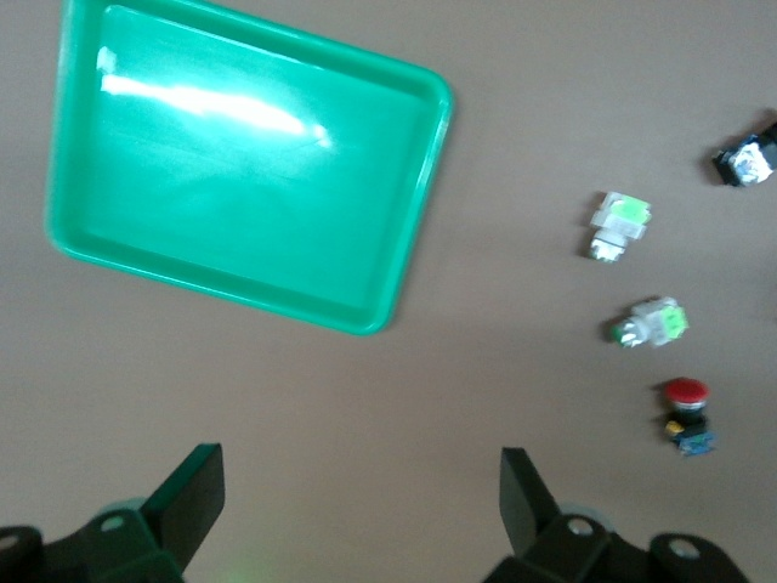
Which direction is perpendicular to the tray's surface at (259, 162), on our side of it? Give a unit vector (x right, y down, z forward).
x=0.00, y=0.26, z=-0.97
